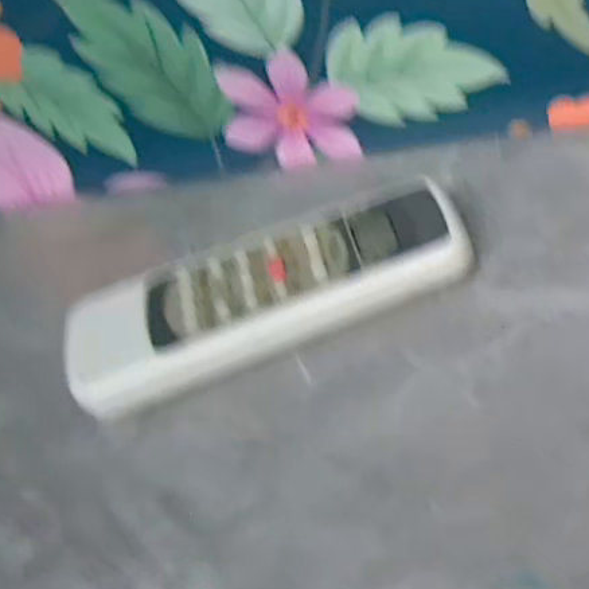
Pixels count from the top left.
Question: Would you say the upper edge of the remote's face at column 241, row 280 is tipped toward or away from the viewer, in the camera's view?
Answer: away

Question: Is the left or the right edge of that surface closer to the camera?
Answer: right

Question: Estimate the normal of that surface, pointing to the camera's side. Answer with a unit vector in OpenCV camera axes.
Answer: (-0.40, -0.71, -0.58)

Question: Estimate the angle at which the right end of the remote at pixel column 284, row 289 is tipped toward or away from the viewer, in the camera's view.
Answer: 8 degrees toward

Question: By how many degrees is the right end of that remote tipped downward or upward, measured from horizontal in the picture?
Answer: 21 degrees up

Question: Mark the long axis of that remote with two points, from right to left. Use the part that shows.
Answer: column 465, row 219 and column 60, row 374

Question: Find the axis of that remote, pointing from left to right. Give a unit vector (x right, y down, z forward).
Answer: (0.91, -0.40, -0.12)

